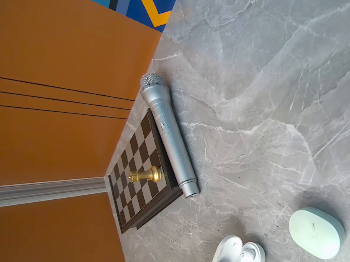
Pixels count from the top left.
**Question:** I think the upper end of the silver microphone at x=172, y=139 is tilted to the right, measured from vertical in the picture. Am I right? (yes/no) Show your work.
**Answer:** Ends: upper x=147, y=73; lower x=193, y=196
Result: No.

